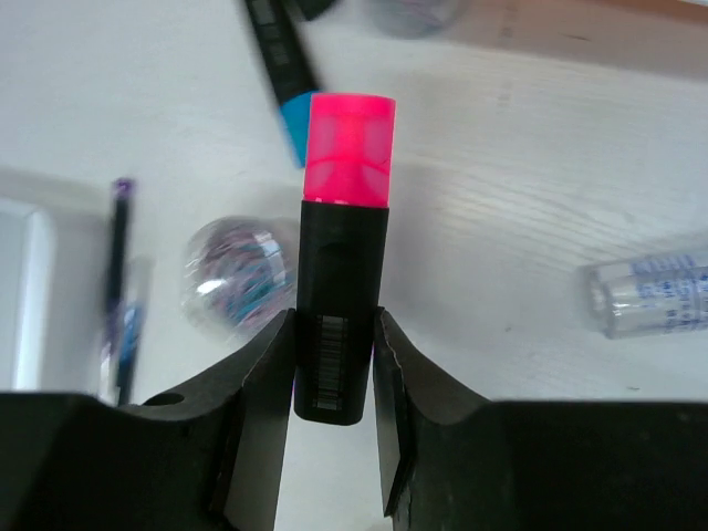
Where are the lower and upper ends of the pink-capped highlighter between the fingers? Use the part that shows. (332,424) and (348,94)
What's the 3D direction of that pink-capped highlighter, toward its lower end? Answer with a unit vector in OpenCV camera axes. (-0.05, 0.98, 0.18)
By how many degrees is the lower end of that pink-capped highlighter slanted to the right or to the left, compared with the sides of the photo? 3° to the left
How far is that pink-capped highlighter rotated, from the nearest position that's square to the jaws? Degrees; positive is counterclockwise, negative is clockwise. -3
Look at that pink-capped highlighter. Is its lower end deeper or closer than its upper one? Deeper
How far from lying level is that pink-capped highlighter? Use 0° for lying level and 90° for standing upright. 6°
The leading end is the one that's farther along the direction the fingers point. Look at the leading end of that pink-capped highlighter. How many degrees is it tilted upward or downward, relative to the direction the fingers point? 51° upward
